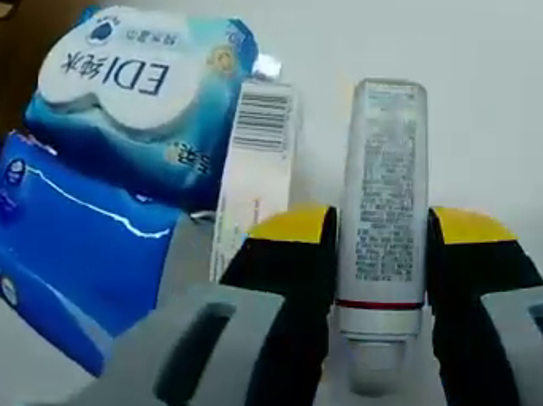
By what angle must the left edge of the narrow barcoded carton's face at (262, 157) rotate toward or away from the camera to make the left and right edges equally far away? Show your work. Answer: Normal (right, down, forward): [-0.09, -0.24, -0.97]
Result: turn it 6° toward the camera
